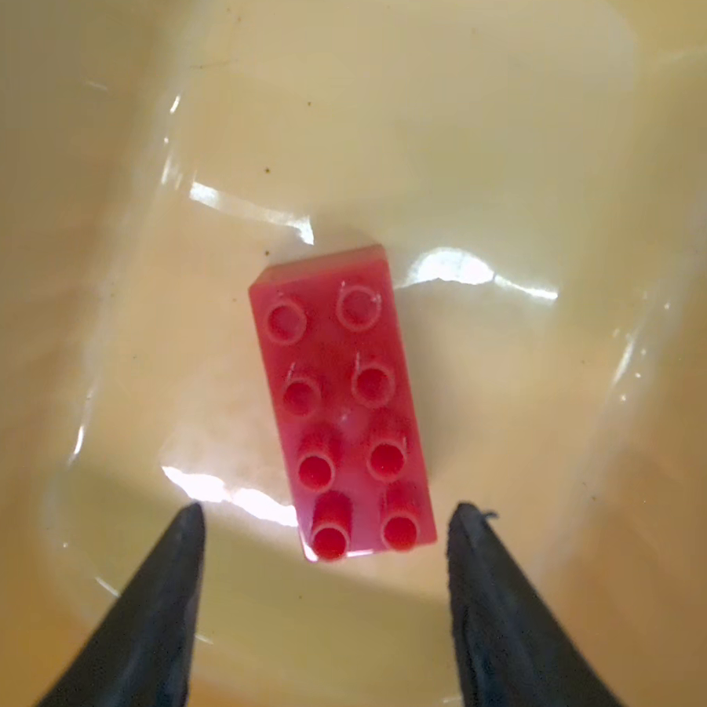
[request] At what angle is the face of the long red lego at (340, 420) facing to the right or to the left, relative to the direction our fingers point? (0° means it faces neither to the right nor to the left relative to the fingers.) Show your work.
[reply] Normal (right, down, forward): (0.00, 0.34, -0.94)
Fingers: (-0.06, -0.62, 0.78)
Result: 4° left.
